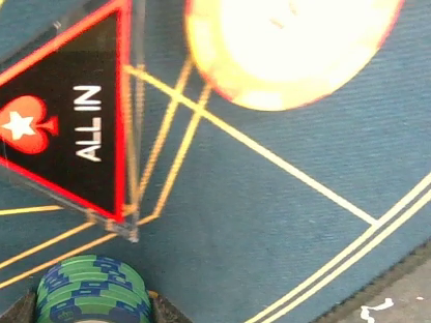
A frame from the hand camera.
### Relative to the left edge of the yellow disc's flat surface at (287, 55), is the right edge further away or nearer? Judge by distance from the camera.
further away

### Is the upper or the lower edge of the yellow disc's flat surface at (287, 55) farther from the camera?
the lower edge

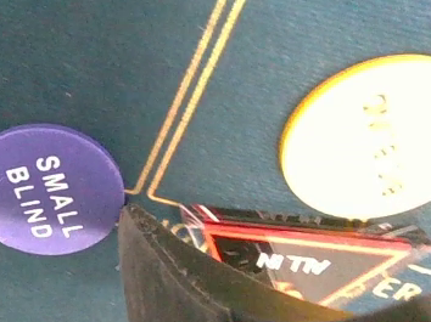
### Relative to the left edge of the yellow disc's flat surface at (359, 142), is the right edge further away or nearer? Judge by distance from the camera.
further away

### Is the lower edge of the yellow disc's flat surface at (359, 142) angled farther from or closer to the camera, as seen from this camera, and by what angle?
33° farther from the camera

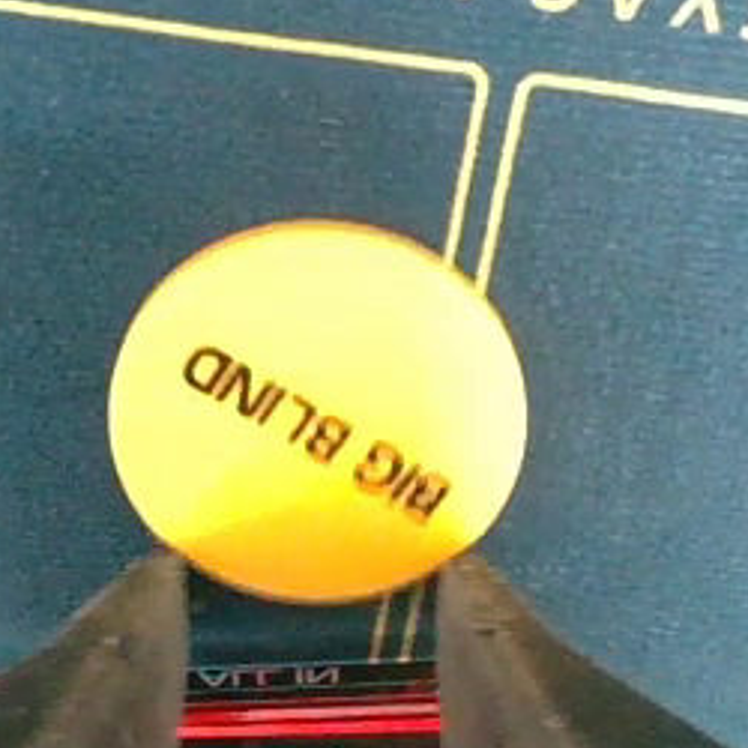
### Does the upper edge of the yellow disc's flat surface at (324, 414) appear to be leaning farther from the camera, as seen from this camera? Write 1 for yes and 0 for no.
0

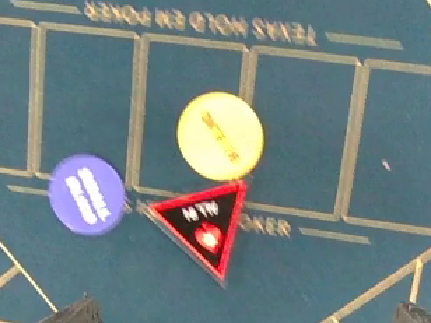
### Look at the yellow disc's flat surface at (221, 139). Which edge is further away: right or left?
the left edge

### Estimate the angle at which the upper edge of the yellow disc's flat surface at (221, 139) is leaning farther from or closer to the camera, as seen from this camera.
0°

